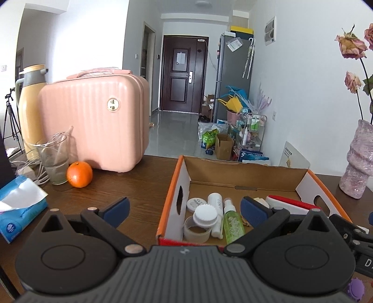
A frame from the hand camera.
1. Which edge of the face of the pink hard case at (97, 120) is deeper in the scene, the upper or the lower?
Lower.
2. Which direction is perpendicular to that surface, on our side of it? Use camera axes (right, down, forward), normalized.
x=-0.04, y=0.42, z=-0.91
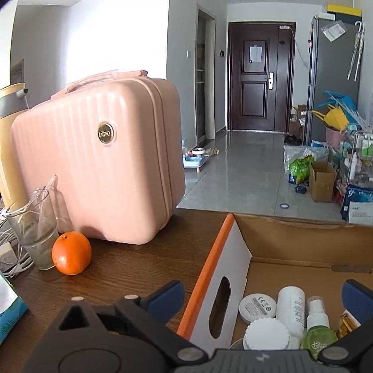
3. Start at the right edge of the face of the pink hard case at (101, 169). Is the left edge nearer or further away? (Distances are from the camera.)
Further away.
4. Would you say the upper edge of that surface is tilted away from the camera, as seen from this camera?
No.
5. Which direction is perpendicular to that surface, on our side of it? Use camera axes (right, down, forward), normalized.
x=-0.31, y=0.43, z=-0.85
